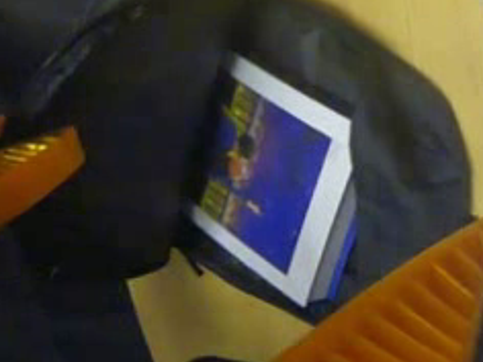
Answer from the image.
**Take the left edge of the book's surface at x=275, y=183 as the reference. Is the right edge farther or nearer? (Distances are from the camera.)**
Nearer

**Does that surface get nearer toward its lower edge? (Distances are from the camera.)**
No

